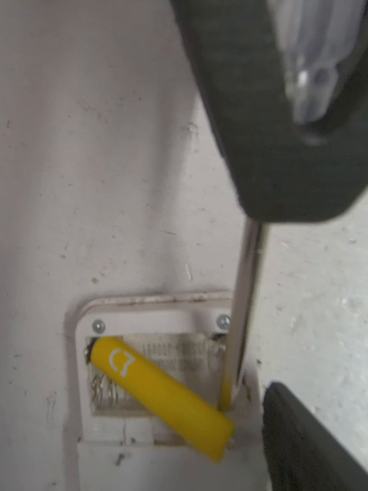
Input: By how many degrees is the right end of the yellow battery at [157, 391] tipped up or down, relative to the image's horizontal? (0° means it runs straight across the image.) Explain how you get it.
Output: Ends: right [226, 447]; left [96, 341]
Result: 39° down.
